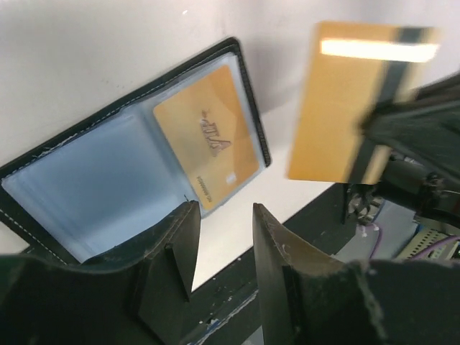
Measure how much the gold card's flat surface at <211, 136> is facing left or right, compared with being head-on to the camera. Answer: 36 degrees right
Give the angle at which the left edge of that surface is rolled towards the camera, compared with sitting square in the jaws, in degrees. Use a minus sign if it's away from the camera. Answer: 39
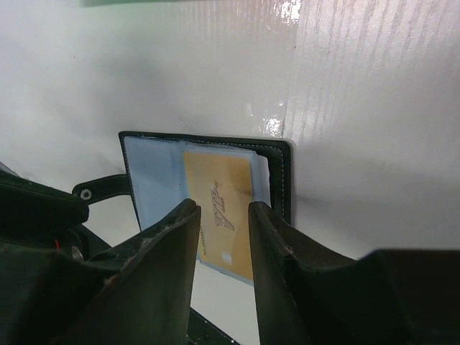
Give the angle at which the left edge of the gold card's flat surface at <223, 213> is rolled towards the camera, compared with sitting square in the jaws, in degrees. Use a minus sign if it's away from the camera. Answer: -37
